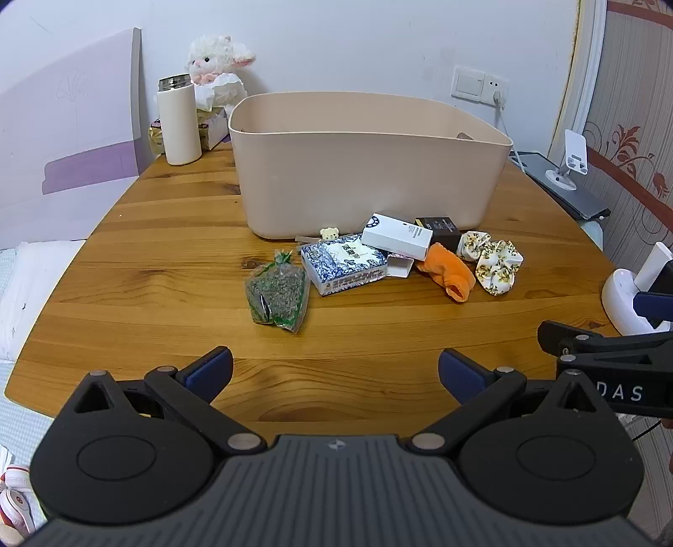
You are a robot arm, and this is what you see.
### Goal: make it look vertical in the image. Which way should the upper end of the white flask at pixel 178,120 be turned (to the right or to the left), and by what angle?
Turn it to the right by 5°.

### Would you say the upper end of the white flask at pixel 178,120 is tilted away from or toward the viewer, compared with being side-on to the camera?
Toward the viewer.

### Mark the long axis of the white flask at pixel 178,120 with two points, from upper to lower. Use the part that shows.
175,75 and 183,164

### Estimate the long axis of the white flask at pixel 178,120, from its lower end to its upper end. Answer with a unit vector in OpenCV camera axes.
x=0.10, y=-0.73, z=-0.68

